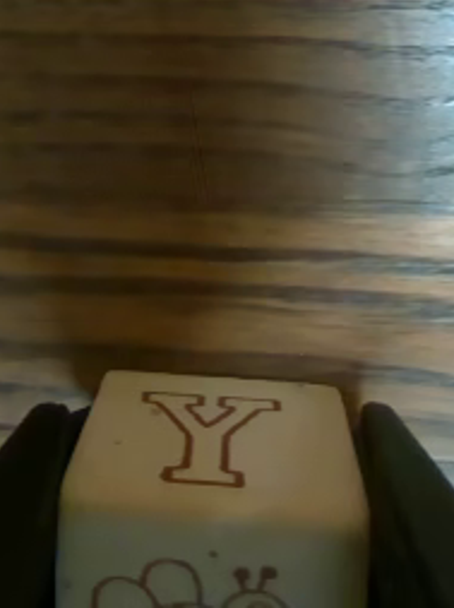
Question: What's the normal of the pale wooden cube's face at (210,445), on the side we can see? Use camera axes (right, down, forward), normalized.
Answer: [0.06, -0.92, -0.39]

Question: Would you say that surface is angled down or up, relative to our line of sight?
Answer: Up.

